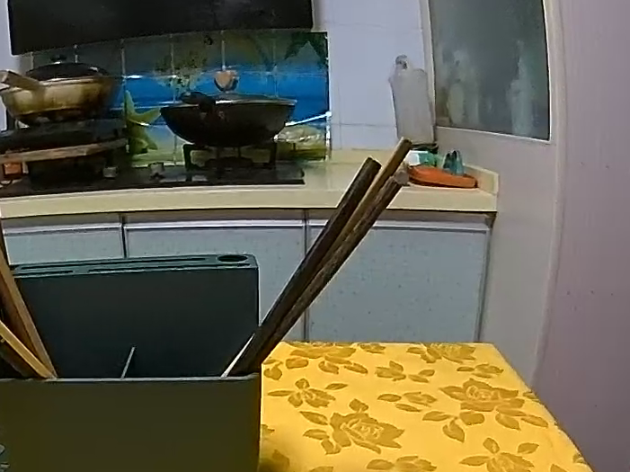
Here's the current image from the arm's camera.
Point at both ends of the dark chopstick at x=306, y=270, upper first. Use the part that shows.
x=376, y=160 and x=232, y=379
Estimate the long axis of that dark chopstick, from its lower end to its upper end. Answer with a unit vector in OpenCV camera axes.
x=0.54, y=-0.83, z=-0.16
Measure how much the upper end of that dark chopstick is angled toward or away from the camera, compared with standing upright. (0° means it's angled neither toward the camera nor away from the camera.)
Away by 1°.
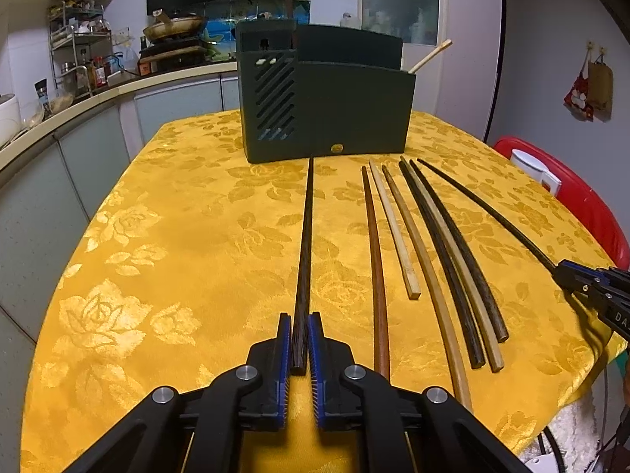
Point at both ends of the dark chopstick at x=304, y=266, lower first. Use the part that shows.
x=297, y=375 and x=311, y=158
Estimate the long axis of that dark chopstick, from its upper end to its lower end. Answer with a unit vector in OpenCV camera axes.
x=-0.01, y=0.60, z=-0.80
